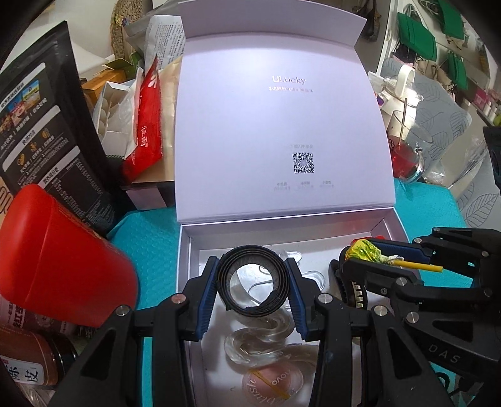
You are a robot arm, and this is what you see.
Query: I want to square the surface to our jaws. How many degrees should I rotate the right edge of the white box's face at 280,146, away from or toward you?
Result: turn it 2° toward me
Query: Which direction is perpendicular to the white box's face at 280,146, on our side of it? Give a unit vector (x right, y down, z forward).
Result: (0.06, -0.02, -1.00)
